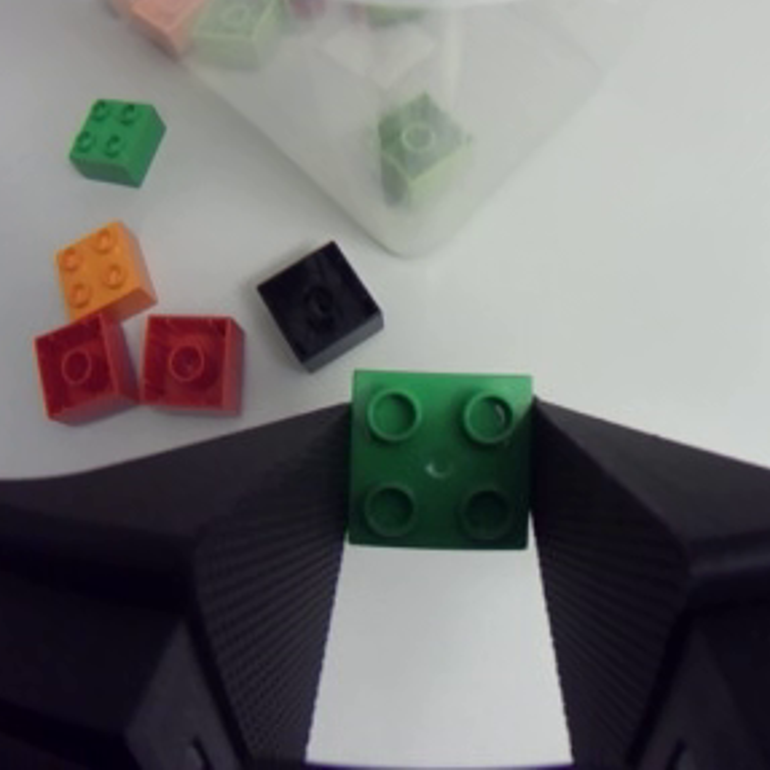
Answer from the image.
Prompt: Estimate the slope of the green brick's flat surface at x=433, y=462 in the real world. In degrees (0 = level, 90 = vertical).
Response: 15 deg.

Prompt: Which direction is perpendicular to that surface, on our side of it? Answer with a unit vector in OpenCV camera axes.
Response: (-0.10, 0.07, -0.99)

